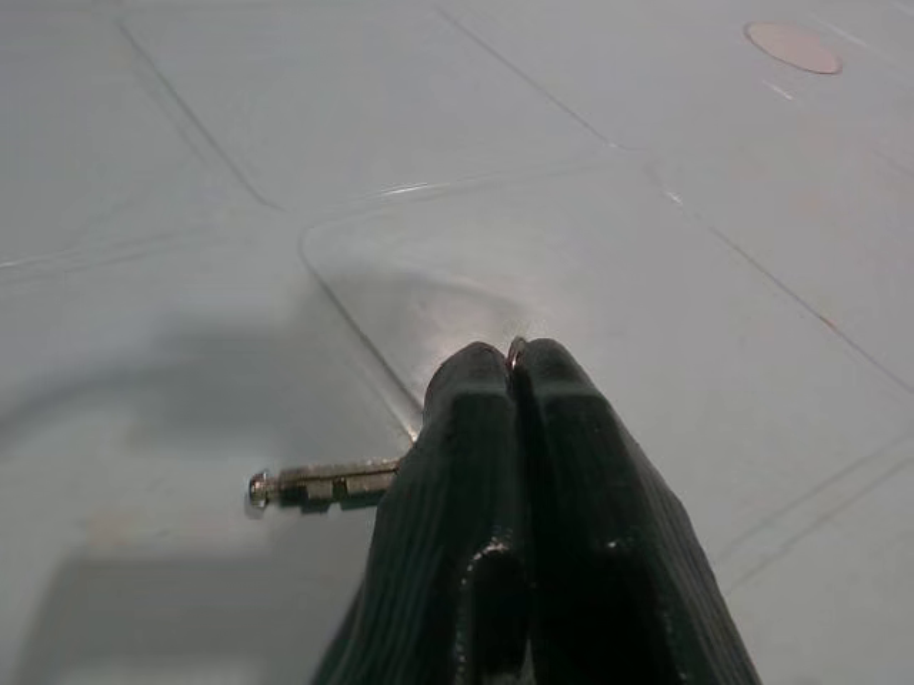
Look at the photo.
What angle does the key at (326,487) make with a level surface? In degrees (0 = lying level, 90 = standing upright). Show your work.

Ends: right (401,481); left (247,492)
Axis, left to right (right, down, forward): x=0.99, y=-0.03, z=0.17
Up: x=0.19, y=-0.60, z=-0.77
Result: 4 deg.

